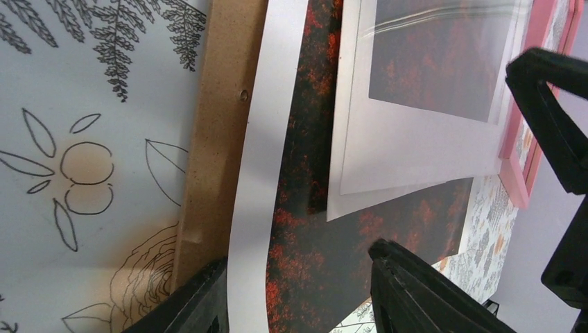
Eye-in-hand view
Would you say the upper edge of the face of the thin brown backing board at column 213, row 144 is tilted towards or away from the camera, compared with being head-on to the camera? Towards
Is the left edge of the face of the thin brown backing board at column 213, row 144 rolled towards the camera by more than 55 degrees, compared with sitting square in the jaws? No
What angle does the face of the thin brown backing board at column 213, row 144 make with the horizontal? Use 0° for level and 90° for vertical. 7 degrees
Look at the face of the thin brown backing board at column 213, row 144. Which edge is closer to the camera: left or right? Left
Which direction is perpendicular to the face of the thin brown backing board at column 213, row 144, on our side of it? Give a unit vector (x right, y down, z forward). (0.62, 0.20, -0.76)
